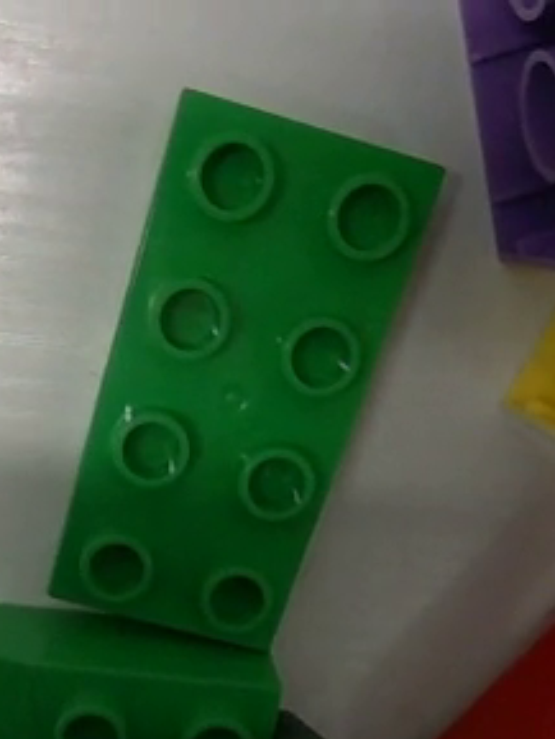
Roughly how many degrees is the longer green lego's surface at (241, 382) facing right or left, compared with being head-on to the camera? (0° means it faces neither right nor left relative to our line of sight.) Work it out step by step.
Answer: Normal (right, down, forward): [0.15, 0.14, -0.98]
Result: right by 7 degrees
